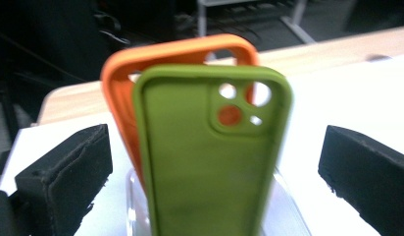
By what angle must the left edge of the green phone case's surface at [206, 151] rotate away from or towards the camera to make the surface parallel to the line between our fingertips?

Turn it 1 deg away from the camera

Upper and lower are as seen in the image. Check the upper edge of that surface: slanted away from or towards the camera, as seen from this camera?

Towards the camera

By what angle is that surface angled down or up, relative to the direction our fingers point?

8 deg down

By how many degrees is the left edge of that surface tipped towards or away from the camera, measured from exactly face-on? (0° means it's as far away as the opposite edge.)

4 deg towards the camera

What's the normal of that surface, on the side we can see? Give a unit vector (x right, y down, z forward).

(0.04, 0.42, -0.90)

